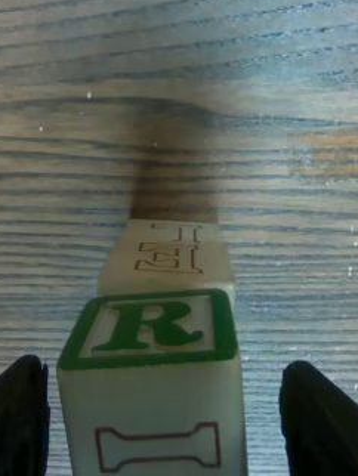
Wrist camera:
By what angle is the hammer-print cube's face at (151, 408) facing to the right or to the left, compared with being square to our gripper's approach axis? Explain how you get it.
Normal (right, down, forward): (0.00, 0.23, -0.97)
Fingers: (0.00, -0.47, 0.88)
Result: 0°
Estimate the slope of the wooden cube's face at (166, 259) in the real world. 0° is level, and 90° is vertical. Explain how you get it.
Normal (right, down, forward): (0.04, -0.97, -0.24)
Up: (-0.02, 0.27, -0.96)
Result: 88°
